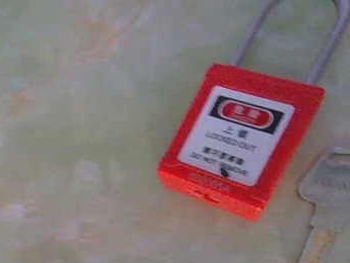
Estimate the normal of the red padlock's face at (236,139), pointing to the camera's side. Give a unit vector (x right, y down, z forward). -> [-0.09, -0.40, -0.91]
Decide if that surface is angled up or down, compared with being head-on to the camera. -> up
